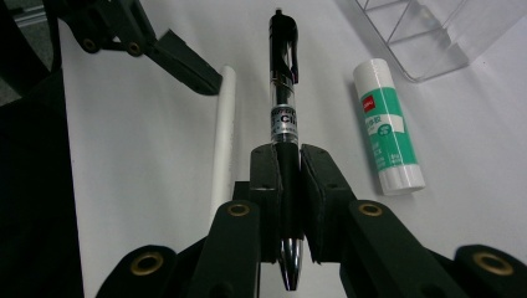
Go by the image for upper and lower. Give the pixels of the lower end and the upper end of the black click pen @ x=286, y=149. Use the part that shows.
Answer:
x=293, y=289 and x=279, y=9
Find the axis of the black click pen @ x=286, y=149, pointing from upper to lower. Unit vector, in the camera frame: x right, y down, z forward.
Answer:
(0.01, 0.91, -0.42)
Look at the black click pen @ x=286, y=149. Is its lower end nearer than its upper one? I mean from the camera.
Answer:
yes
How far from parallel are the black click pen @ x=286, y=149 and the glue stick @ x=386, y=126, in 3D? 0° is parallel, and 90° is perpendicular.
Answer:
6°
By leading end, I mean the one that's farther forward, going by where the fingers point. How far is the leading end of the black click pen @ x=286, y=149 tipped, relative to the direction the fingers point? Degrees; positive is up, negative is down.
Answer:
47
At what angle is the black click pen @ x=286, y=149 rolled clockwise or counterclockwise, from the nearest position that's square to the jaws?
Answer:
1° counterclockwise
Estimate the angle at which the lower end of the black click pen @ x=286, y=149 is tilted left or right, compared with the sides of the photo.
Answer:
3° right
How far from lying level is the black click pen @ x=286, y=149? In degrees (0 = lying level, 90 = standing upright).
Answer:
3°
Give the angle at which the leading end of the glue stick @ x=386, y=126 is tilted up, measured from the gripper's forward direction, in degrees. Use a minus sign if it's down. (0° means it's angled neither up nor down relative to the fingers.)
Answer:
51
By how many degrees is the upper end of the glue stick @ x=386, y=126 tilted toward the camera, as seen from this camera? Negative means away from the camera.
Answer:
-22
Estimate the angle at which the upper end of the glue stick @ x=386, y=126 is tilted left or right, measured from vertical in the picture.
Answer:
15° left
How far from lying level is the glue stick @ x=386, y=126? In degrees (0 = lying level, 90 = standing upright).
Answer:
1°
